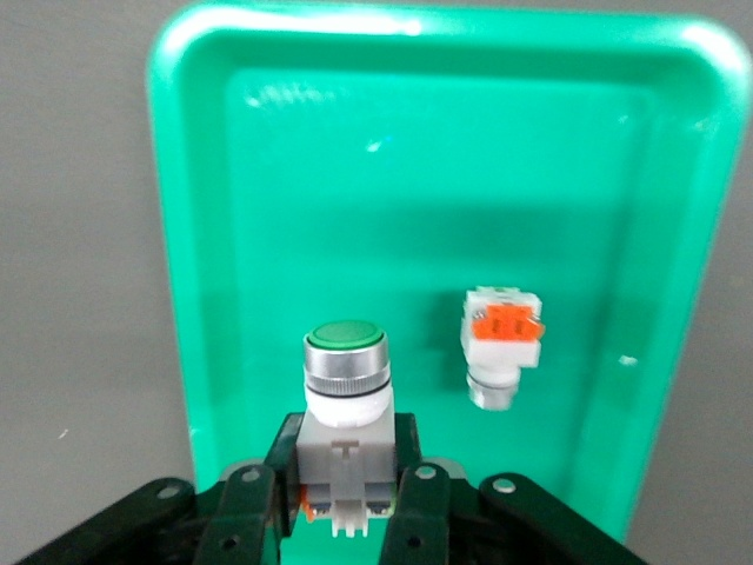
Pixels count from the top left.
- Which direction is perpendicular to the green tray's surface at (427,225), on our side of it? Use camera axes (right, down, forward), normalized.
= (-0.04, 0.33, -0.94)
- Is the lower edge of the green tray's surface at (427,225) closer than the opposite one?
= No.
